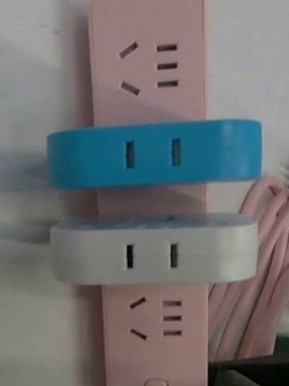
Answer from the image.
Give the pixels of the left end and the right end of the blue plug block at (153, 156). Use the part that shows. (48, 161) and (262, 151)
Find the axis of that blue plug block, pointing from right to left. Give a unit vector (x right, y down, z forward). (-1.00, 0.04, -0.02)
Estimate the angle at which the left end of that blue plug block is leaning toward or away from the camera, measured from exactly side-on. toward by 3 degrees
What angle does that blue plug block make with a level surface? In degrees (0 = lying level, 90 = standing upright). 48 degrees
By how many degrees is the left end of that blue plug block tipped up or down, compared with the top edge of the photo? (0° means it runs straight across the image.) down by 3 degrees
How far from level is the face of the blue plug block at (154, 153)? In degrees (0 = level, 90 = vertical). 48 degrees
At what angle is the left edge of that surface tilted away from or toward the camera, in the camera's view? toward by 2 degrees
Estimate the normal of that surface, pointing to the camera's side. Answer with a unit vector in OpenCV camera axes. (0.02, 0.03, -1.00)
